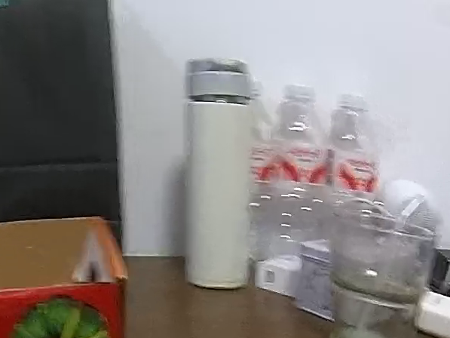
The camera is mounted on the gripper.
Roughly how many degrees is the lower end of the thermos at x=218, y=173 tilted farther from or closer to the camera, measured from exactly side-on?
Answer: farther from the camera by 3 degrees
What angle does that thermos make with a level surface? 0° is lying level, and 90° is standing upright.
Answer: 88 degrees
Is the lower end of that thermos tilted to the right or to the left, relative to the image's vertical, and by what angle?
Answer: to the left by 2 degrees
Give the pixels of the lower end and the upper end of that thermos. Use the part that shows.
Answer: x=213, y=289 and x=219, y=58
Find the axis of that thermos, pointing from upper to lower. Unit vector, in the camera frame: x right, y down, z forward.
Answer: x=-0.06, y=1.00, z=0.04
